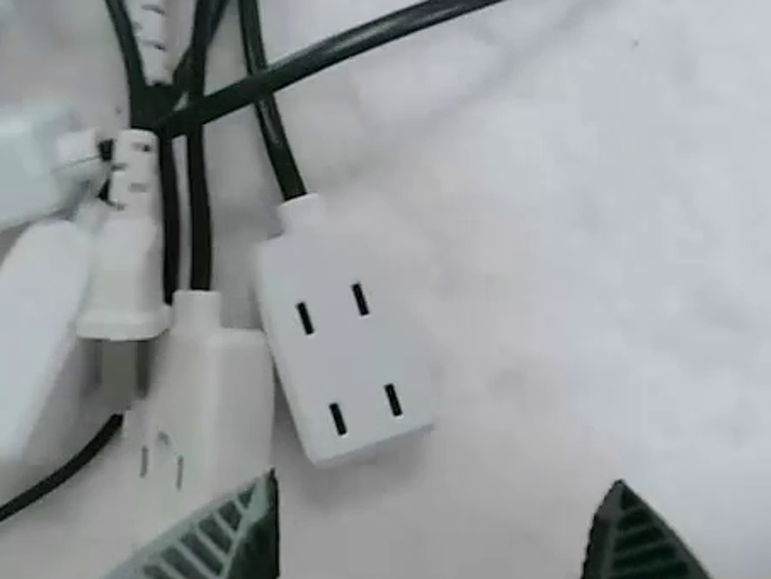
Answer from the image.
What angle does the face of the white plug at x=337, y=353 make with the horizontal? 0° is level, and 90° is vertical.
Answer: 8 degrees
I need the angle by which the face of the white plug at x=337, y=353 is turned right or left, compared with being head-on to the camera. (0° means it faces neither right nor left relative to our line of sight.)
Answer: 0 degrees
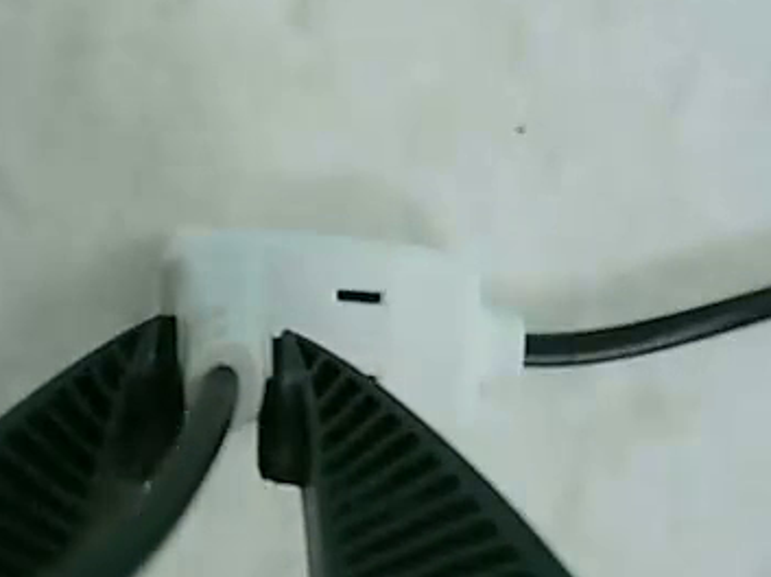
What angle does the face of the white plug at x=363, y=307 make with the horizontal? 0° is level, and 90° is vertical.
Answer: 11 degrees
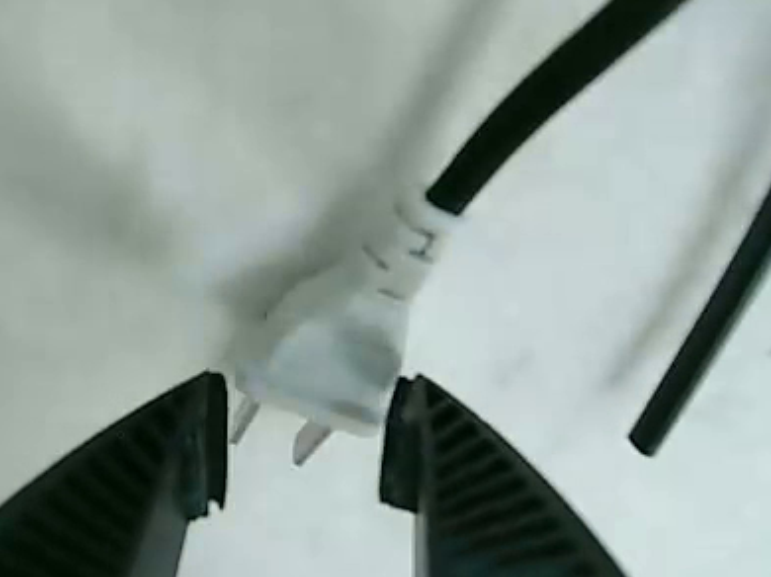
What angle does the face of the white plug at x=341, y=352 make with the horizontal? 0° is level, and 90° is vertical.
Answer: 16 degrees
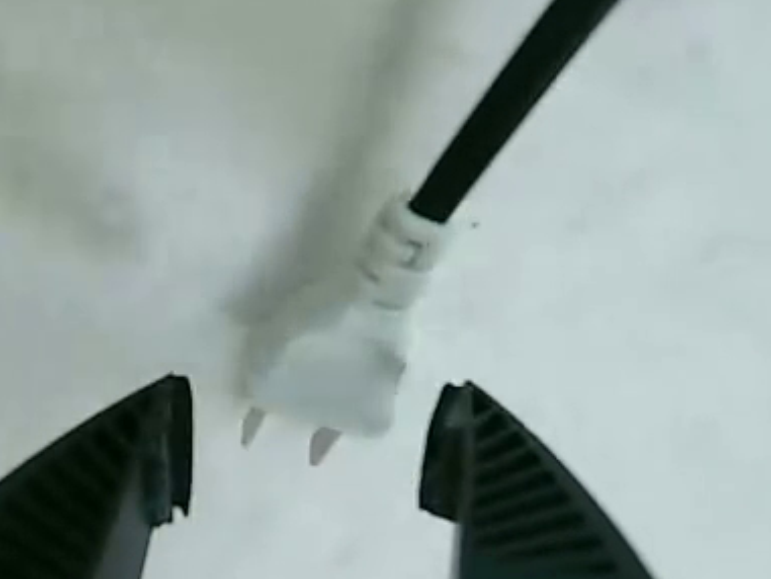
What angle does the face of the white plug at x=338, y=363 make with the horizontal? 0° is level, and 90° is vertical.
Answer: 3 degrees
